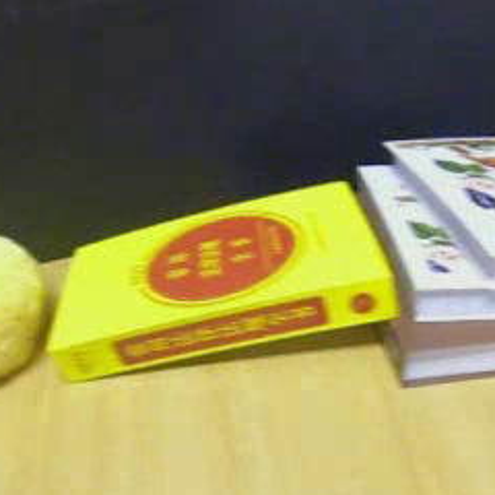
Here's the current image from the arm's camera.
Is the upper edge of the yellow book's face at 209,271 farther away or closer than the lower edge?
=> Farther away.
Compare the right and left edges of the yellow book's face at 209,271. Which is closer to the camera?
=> Right.
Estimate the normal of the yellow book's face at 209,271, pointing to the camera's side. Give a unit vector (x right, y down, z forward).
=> (-0.29, -0.82, -0.49)
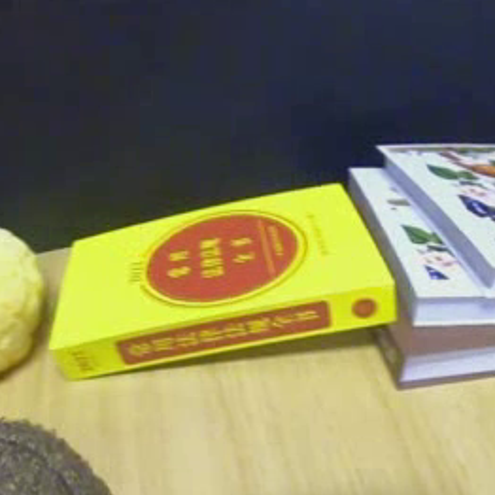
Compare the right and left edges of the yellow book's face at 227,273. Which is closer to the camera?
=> Right.
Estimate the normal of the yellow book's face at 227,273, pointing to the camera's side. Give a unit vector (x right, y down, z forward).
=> (-0.20, -0.82, -0.54)
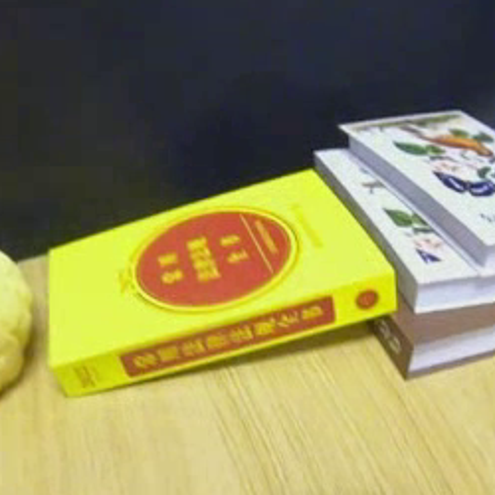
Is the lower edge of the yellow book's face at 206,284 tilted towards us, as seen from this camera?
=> Yes.
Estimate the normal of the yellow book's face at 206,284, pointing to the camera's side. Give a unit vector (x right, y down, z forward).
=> (-0.21, -0.79, -0.58)
